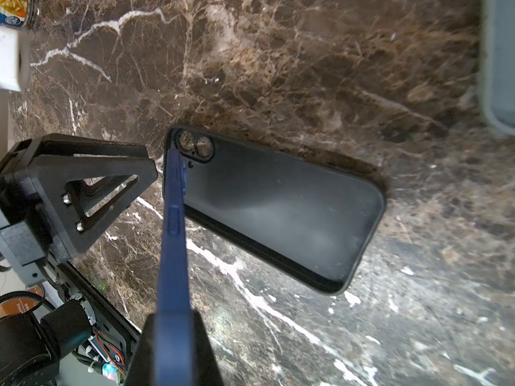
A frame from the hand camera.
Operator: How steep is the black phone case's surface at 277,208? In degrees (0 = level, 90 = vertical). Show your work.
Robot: Normal (right, down, forward): [-0.39, 0.26, -0.88]
Up: [-0.40, 0.26, -0.88]
Result: 0°.
